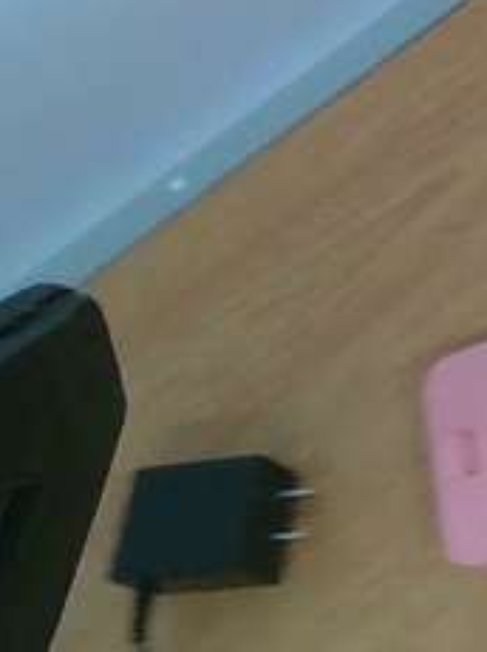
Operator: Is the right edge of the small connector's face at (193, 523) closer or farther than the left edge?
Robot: Closer
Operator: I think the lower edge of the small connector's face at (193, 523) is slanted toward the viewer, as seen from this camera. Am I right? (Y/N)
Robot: Y
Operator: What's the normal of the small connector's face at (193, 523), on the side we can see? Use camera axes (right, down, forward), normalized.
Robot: (-0.55, -0.34, -0.76)
